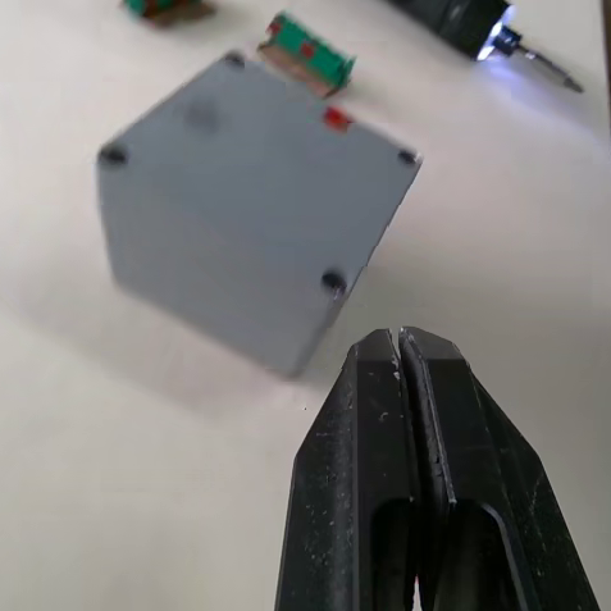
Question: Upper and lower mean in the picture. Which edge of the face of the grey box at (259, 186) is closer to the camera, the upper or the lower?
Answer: Lower.

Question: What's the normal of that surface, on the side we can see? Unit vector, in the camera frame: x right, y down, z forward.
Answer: (0.27, -0.50, -0.82)

